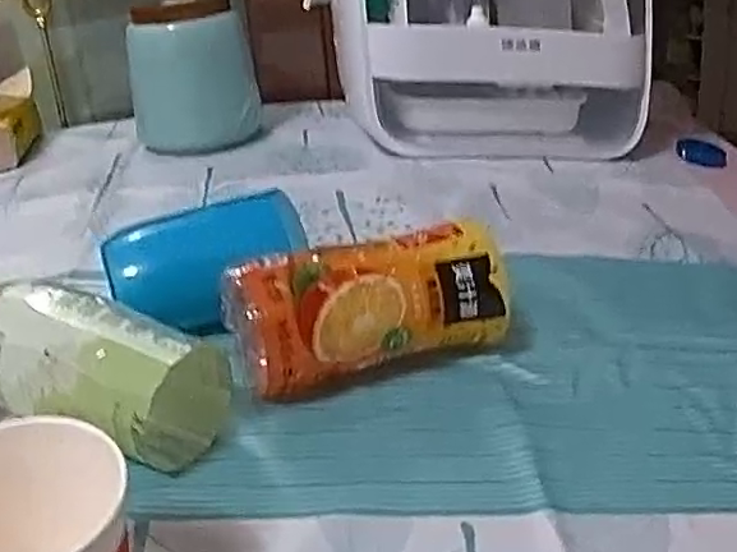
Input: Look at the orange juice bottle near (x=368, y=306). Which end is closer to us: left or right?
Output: the left end
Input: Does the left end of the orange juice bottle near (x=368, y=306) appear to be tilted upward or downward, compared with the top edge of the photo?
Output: downward
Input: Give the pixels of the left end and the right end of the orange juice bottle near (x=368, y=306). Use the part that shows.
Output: (x=230, y=342) and (x=507, y=273)
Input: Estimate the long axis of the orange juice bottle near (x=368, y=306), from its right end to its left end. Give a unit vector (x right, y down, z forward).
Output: (-0.90, 0.23, -0.36)
